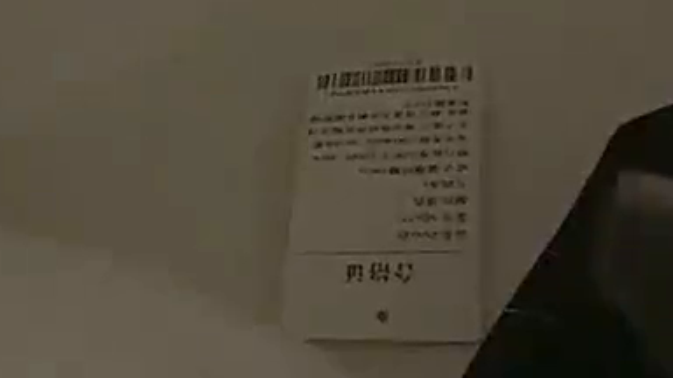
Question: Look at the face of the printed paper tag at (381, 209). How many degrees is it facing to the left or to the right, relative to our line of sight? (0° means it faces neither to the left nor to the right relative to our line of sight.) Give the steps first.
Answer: Normal (right, down, forward): [-0.17, -0.67, -0.73]
Result: left by 12 degrees

